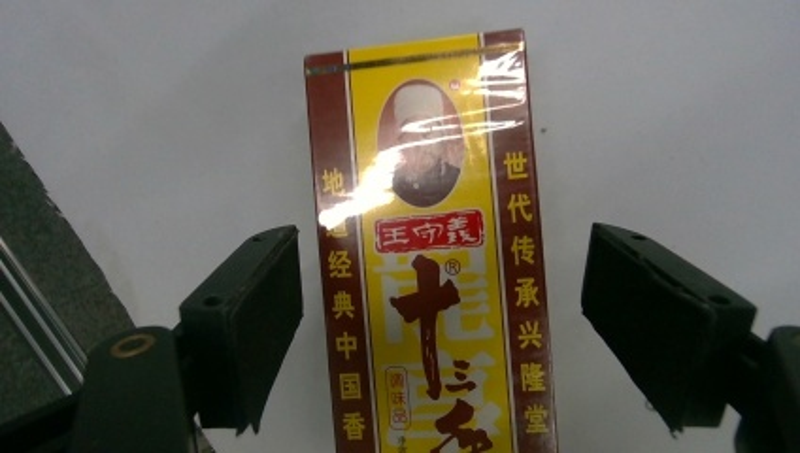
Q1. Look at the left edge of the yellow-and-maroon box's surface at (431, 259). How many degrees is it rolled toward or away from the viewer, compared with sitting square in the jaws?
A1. 5 degrees away from the viewer

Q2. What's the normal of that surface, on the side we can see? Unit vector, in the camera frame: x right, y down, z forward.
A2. [-0.08, 0.00, -1.00]

